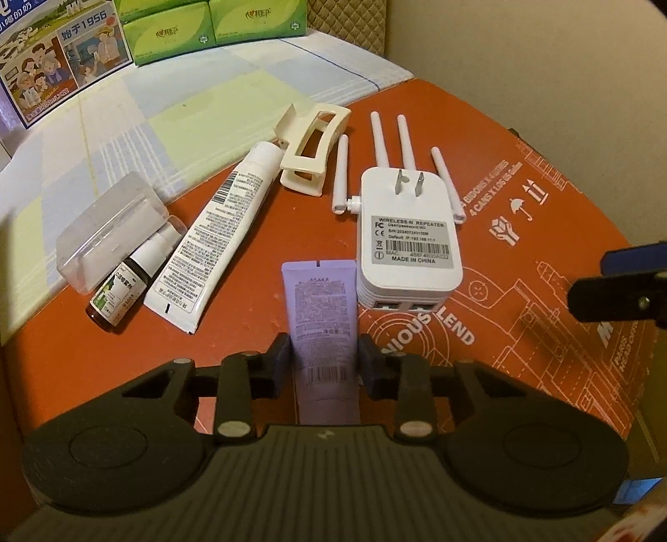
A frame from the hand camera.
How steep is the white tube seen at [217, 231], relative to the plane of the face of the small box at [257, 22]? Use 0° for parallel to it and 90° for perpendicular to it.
52 deg.
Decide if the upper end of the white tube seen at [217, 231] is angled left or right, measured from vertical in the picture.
Right.
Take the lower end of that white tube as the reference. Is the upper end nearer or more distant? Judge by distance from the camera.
More distant.
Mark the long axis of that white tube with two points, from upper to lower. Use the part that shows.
[276, 146] and [166, 320]
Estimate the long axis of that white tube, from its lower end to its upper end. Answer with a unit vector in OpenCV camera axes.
(0.45, -0.86, 0.24)
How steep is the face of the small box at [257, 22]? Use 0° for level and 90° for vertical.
90 deg.
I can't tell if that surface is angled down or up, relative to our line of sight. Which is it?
Down.
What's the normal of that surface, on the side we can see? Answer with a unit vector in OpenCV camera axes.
(0.18, 0.89, -0.42)
